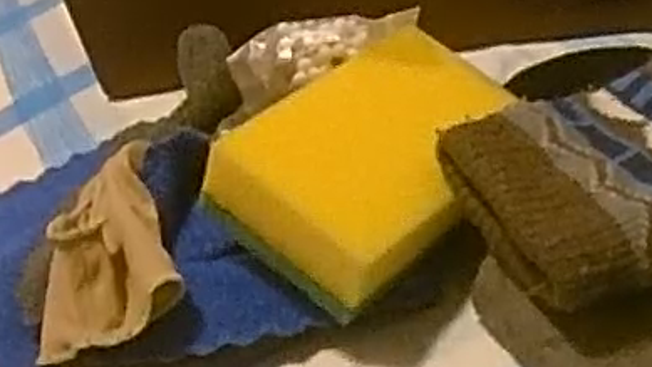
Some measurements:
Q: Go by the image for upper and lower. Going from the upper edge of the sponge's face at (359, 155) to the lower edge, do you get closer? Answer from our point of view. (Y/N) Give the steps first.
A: Normal (right, down, forward): (0.18, -0.68, -0.71)
Result: Y
